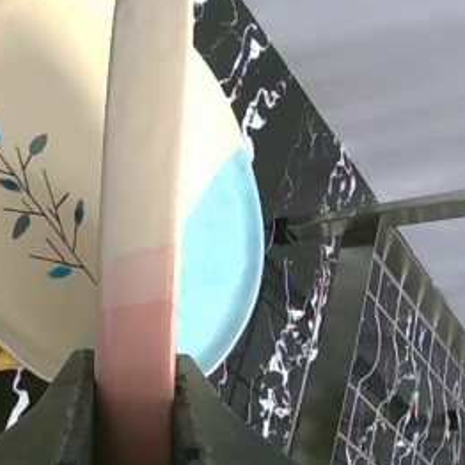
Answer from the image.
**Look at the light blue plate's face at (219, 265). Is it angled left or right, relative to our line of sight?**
Right.

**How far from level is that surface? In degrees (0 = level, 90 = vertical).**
4 degrees.

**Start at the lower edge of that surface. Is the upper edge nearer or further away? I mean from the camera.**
Further away.

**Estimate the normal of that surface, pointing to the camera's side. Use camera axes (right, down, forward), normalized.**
(0.78, -0.22, -0.58)

